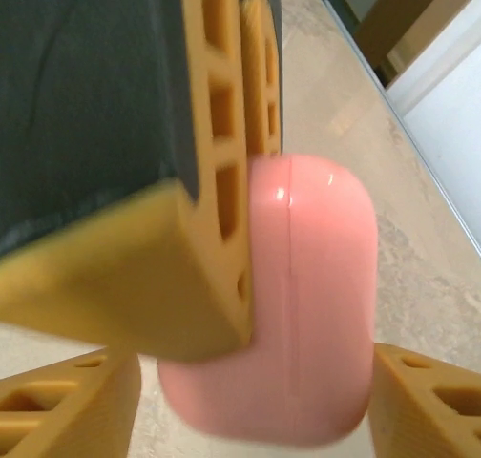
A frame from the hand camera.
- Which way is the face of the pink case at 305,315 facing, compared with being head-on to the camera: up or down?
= down
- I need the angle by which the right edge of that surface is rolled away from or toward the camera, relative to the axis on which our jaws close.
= away by 9°
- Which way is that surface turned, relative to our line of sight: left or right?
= right
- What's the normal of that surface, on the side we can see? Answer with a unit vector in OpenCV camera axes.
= x=0.12, y=0.18, z=-0.98
